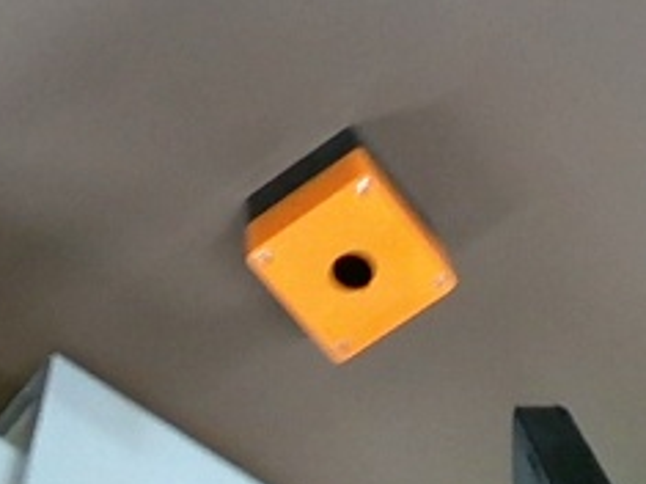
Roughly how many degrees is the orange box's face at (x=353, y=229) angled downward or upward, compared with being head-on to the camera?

Downward by 27°.

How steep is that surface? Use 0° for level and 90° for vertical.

1°.

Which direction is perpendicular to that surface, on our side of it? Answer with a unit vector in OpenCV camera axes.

(0.08, 0.46, -0.88)

